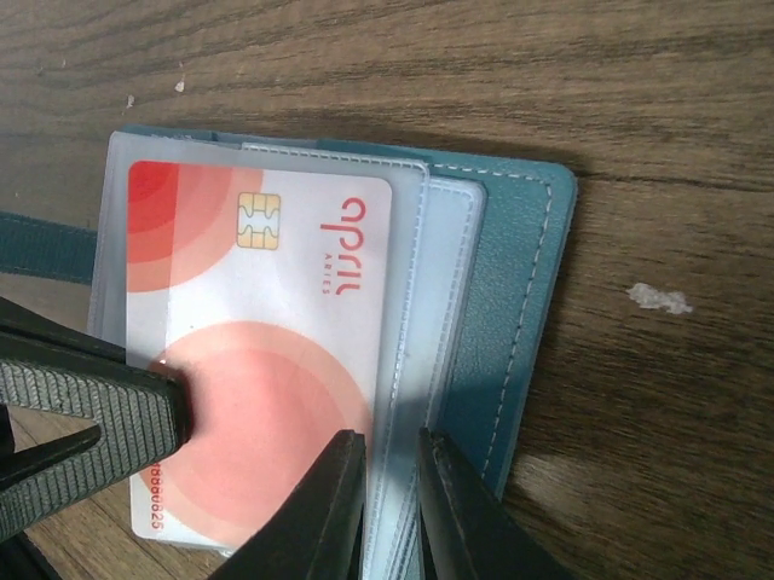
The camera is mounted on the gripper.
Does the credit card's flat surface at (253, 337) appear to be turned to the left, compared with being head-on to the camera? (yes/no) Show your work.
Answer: Normal (right, down, forward): x=-0.12, y=0.14, z=-0.98
Result: Yes.
